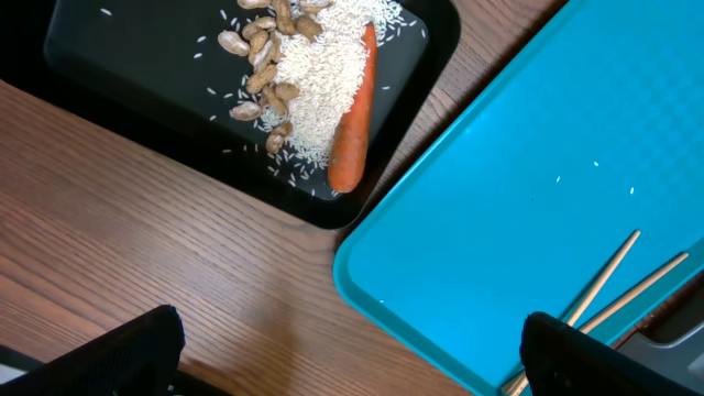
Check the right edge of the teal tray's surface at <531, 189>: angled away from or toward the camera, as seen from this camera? Away
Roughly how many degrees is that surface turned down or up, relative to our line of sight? Down by 20°
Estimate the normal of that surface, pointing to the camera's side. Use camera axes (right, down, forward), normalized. (0.09, 0.32, -0.94)
